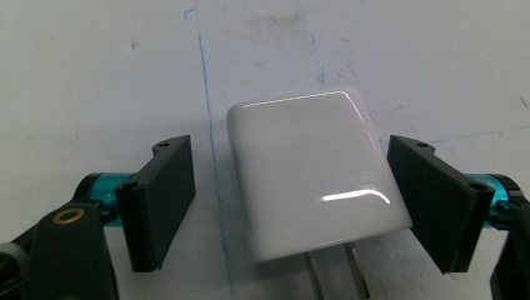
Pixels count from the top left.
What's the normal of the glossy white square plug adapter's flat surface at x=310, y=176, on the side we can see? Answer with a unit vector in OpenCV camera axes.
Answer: x=0.03, y=-0.39, z=-0.92
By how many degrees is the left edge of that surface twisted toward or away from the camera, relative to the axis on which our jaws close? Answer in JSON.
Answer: {"direction": "toward", "degrees": 2}
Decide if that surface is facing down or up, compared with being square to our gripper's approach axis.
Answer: up
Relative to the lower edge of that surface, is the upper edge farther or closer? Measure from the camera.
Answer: farther
